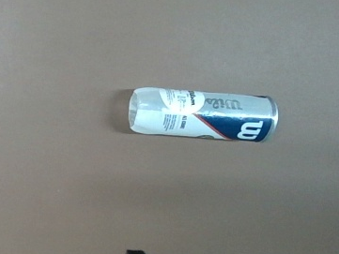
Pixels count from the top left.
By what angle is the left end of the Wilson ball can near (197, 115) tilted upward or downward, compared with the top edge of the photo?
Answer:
6 degrees up
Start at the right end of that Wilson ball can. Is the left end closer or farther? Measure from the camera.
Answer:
closer
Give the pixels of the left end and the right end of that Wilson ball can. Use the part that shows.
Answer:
(128, 108) and (277, 123)
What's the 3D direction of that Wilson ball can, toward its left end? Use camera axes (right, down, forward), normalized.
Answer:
(-0.95, -0.11, -0.31)
